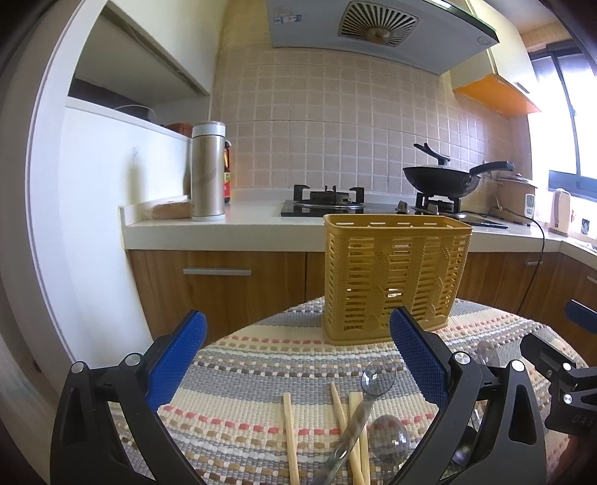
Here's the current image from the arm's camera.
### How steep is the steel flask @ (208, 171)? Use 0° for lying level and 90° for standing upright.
86 degrees

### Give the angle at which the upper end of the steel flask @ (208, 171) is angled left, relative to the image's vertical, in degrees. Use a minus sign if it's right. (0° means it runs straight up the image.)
-2

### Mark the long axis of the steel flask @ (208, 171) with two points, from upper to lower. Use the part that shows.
(211, 121) and (208, 221)

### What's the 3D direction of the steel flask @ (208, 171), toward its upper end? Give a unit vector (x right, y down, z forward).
[0.04, -0.97, -0.25]

